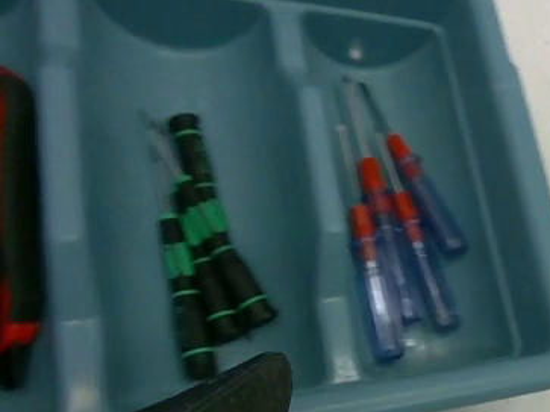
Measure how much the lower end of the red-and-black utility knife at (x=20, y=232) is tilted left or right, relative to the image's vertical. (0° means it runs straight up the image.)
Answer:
0 degrees
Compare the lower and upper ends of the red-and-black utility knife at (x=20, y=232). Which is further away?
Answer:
The upper end
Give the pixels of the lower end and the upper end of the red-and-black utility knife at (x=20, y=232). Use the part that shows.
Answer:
(x=20, y=387) and (x=19, y=71)
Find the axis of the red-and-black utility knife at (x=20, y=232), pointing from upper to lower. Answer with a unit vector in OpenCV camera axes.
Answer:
x=-0.01, y=0.98, z=-0.19
